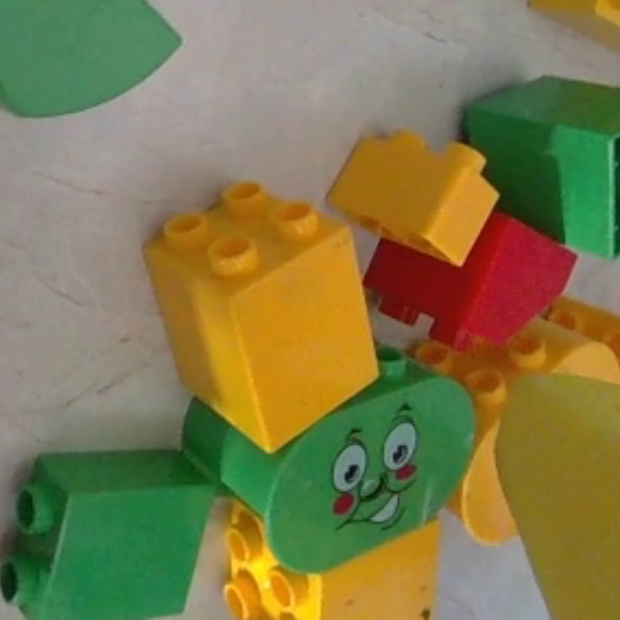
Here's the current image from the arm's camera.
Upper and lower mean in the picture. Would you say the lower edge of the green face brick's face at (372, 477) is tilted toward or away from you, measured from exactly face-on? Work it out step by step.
Normal (right, down, forward): (0.66, 0.33, -0.67)
Result: away
